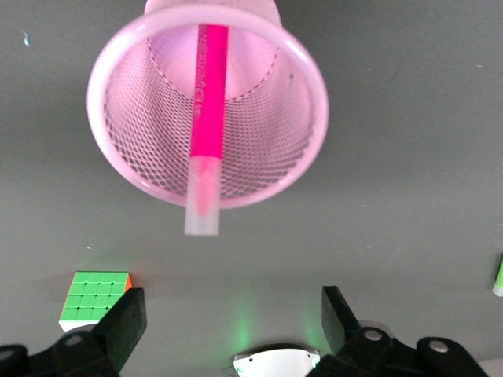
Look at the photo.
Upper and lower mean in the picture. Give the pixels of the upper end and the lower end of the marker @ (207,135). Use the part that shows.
(215,24) and (200,235)
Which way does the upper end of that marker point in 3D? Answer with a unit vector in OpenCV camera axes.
[0.05, -0.99, 0.12]
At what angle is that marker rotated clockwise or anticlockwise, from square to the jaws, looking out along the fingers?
Clockwise by 4 degrees.
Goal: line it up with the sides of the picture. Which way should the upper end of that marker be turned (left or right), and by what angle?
Turn it left by 4 degrees.
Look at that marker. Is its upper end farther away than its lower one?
Yes.
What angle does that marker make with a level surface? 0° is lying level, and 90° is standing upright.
52 degrees.
